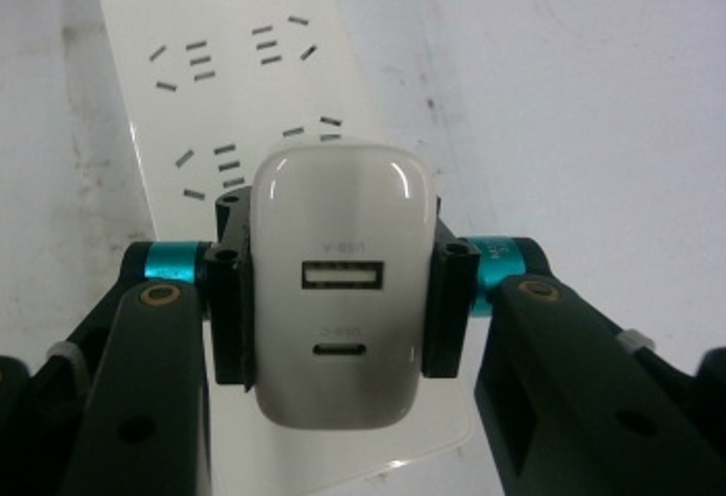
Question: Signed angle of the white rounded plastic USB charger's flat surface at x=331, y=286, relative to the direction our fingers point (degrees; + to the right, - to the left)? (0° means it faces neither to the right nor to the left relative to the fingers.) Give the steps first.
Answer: Normal (right, down, forward): [0.13, 0.19, -0.97]
Fingers: [-0.16, -0.31, 0.94]
Result: -2

